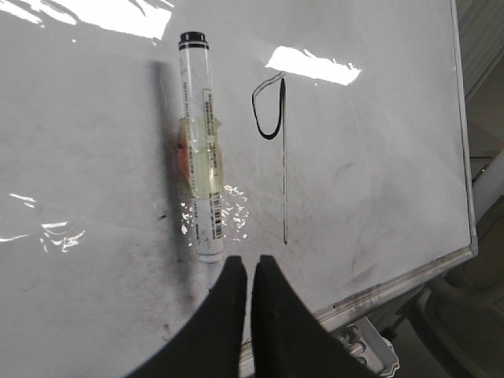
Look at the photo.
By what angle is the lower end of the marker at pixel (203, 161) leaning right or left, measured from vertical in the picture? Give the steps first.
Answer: Ends: lower (213, 287); upper (192, 31)
Result: right by 5 degrees
